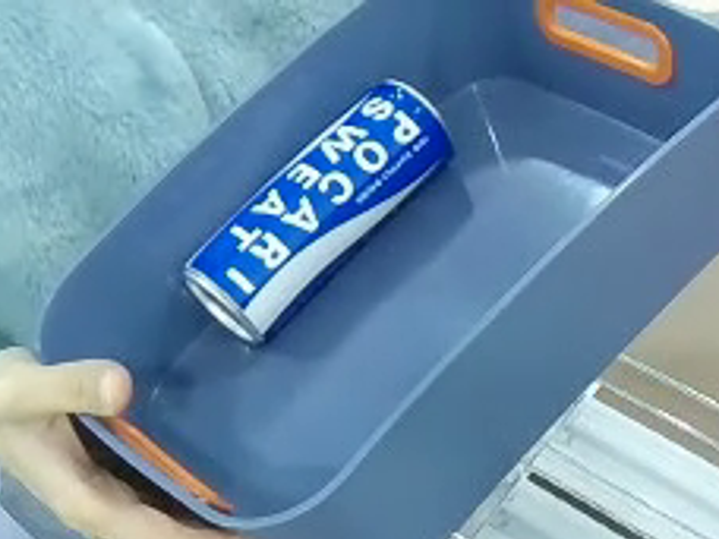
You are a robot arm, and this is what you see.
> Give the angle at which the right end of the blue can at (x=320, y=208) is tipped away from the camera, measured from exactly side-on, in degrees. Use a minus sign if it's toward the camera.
16
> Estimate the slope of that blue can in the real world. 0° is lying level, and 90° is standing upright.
1°.
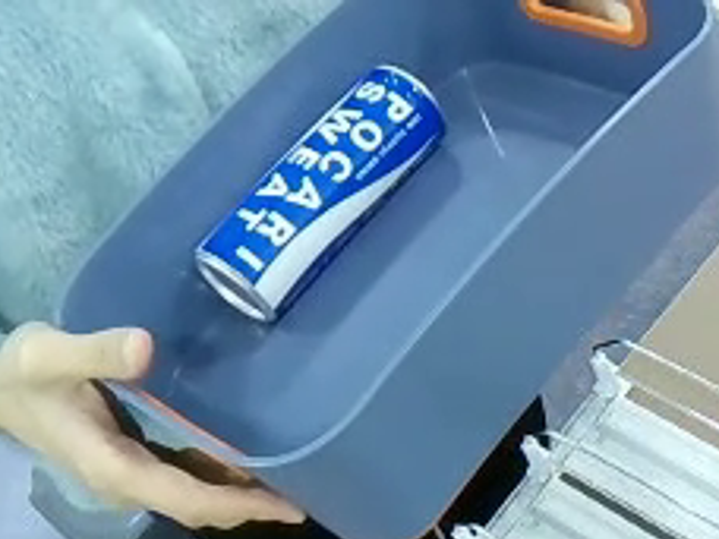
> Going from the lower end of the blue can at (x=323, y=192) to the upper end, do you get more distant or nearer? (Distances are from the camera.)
More distant.
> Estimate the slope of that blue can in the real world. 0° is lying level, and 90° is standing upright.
3°.
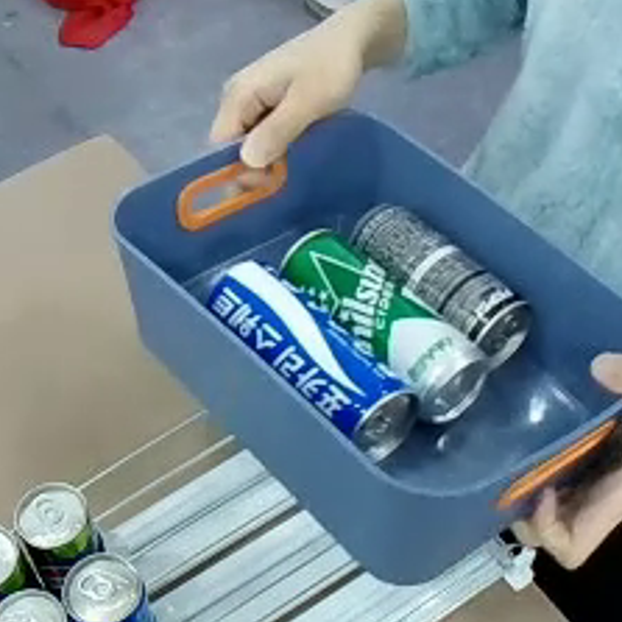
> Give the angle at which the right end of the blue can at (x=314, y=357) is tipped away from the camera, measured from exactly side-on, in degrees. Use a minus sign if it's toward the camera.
-19
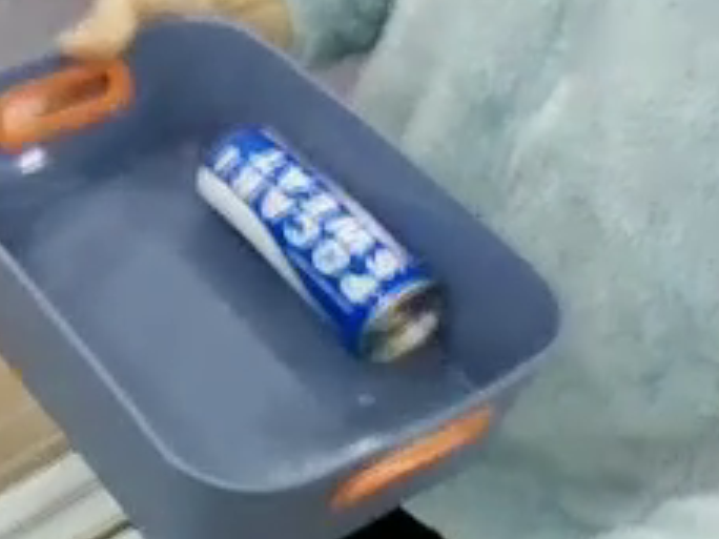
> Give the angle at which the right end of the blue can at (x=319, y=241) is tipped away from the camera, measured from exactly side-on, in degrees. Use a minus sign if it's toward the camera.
-29
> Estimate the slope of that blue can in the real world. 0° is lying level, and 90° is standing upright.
0°.
